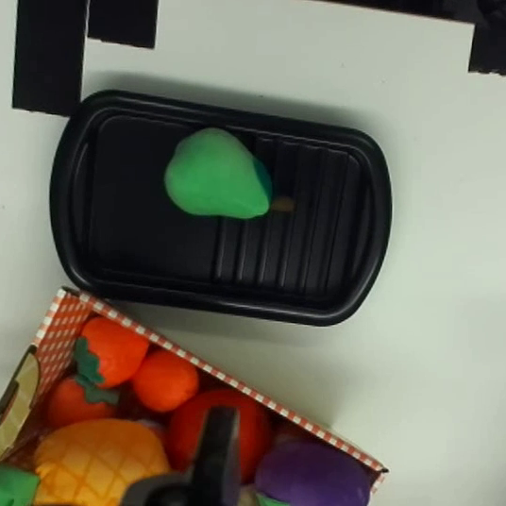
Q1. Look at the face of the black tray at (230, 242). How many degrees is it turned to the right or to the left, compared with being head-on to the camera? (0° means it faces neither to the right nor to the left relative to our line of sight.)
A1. Left by 2 degrees

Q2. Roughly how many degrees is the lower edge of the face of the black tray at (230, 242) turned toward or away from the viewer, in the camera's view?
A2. Away by 7 degrees

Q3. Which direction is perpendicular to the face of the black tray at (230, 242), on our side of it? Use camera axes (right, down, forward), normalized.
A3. [0.00, 0.14, -0.99]

